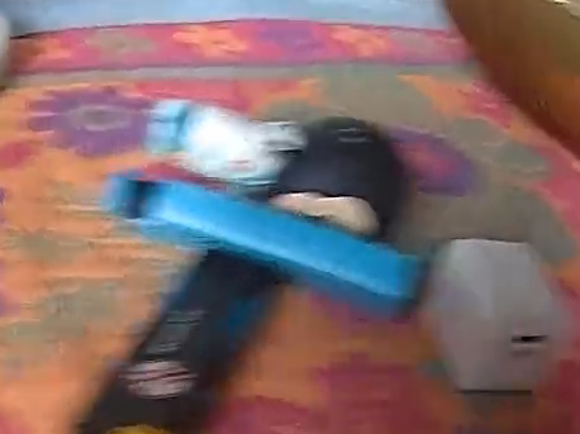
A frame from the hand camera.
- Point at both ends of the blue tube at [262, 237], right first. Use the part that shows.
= [419, 291] and [103, 190]
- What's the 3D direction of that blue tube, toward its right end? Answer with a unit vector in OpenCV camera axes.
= (0.94, 0.30, -0.17)
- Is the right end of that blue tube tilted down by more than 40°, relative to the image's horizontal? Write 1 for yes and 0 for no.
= 0
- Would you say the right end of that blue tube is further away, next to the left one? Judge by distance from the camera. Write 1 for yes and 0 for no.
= 0
